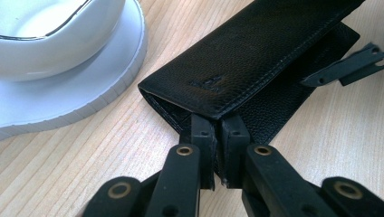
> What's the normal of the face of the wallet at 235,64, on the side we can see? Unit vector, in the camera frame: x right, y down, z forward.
x=-0.30, y=-0.63, z=-0.71
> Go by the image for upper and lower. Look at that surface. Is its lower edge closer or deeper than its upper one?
closer
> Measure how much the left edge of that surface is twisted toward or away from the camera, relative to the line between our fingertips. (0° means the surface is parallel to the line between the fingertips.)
away from the camera by 18 degrees
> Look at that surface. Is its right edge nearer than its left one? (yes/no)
yes
